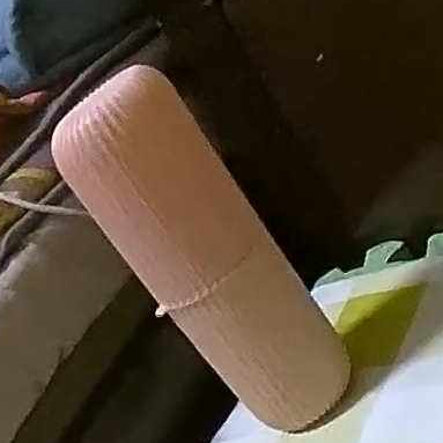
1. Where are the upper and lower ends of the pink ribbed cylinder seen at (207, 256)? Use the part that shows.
(94, 90) and (328, 419)
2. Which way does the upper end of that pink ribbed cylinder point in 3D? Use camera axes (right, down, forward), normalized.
(-0.55, -0.77, -0.33)
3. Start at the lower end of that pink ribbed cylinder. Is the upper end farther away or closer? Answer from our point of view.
closer
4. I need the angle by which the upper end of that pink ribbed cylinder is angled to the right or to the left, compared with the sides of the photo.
35 degrees left
